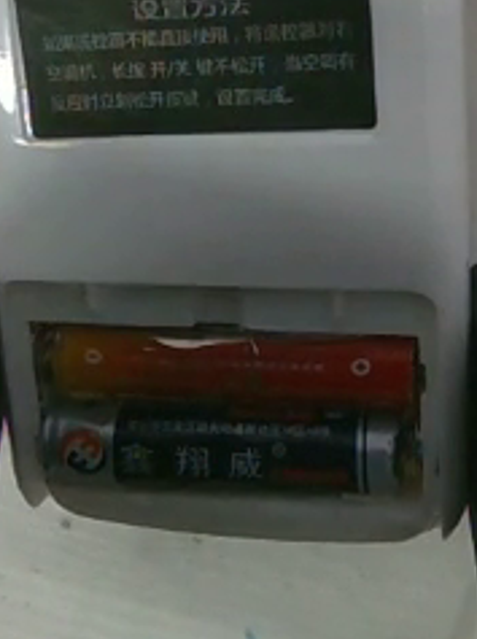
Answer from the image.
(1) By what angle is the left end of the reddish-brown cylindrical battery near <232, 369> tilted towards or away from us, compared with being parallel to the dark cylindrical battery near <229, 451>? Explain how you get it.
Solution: Ends: left <45, 363>; right <419, 374>
Axis, right to left (right, down, forward): x=-0.98, y=-0.02, z=0.20
Other ends: left <41, 443>; right <416, 458>
Other axis, right to left: x=-0.99, y=-0.02, z=0.15
Result: away by 2 degrees
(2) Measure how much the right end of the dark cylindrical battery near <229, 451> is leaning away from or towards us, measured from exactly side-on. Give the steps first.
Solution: Ends: right <416, 458>; left <41, 443>
Axis, left to right (right, down, forward): x=0.99, y=0.02, z=-0.15
Result: towards by 9 degrees
